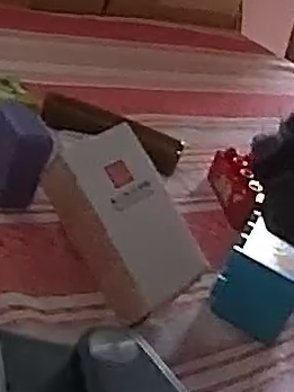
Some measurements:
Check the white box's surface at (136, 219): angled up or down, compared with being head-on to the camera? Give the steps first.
Normal (right, down, forward): [0.51, -0.47, -0.73]
Result: Up.
